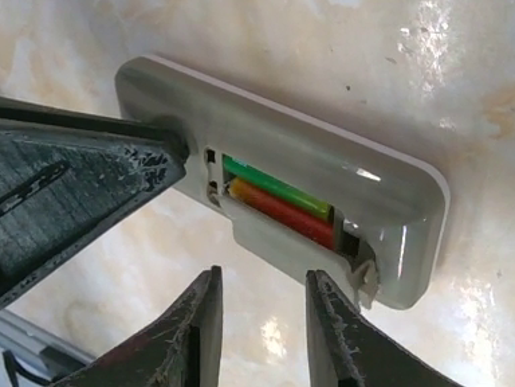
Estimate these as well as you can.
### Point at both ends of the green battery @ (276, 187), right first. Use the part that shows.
(331, 214) and (221, 160)

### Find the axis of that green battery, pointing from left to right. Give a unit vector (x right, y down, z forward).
[0.77, 0.39, -0.50]

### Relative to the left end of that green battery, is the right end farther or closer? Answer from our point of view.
closer

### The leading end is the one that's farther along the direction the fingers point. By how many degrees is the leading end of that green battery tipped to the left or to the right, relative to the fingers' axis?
to the left by 53°

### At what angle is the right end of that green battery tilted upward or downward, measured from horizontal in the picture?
downward by 26°

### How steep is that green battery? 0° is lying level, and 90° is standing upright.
0°

